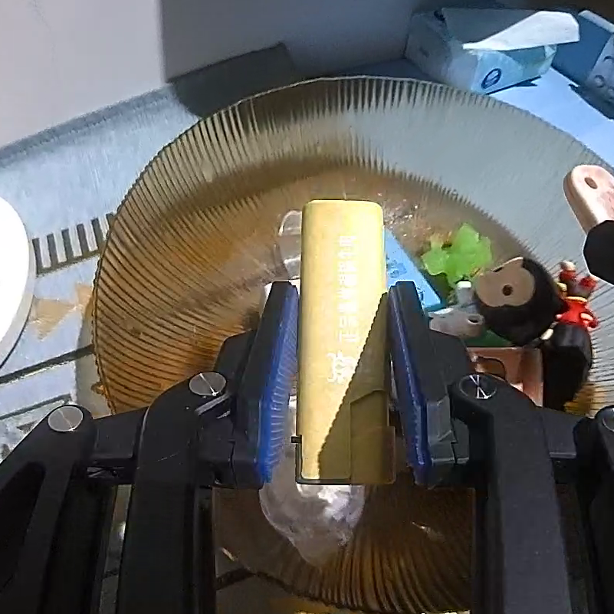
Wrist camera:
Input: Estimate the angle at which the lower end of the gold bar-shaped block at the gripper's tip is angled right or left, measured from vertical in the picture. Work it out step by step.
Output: Ends: lower (339, 485); upper (341, 200)
Result: 0°
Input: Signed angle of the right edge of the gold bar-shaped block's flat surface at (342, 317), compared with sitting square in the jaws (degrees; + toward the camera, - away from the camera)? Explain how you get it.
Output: Normal (right, down, forward): (0.02, -0.34, -0.94)
Line between the fingertips: (1.00, 0.01, -0.05)
Result: -4
